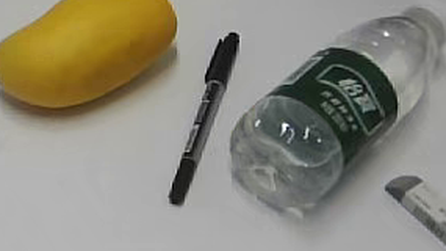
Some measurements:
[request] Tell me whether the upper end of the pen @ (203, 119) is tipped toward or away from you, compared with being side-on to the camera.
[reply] away
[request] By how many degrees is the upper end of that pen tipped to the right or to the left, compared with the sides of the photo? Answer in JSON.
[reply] {"direction": "right", "degrees": 18}
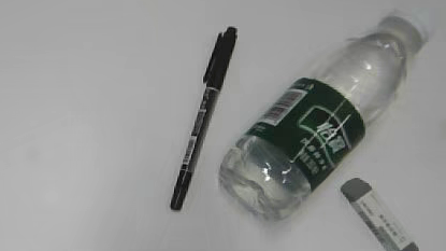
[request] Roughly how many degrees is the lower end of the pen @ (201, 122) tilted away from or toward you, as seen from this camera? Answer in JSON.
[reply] {"direction": "toward", "degrees": 19}
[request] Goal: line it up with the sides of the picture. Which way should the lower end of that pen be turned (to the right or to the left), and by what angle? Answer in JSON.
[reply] {"turn": "right", "degrees": 17}
